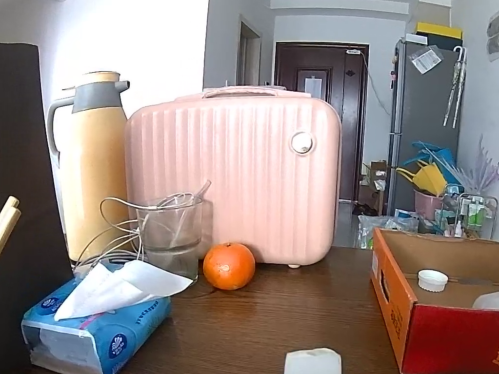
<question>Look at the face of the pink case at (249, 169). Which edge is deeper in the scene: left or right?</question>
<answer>left</answer>
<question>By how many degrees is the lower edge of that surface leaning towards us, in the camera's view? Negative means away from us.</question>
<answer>-7</answer>
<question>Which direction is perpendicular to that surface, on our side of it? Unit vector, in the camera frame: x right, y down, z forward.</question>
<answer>x=-0.21, y=0.17, z=-0.96</answer>
